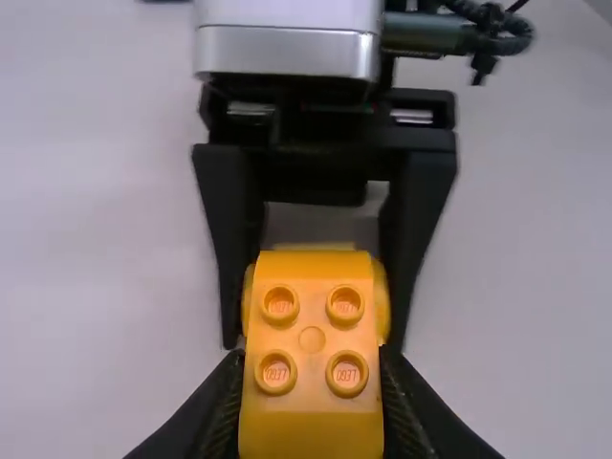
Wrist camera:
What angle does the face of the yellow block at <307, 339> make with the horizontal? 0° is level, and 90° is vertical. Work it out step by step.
Normal (right, down, forward): (-0.03, -0.52, -0.85)
Up: (-0.03, -0.61, -0.79)
Result: 6 degrees.
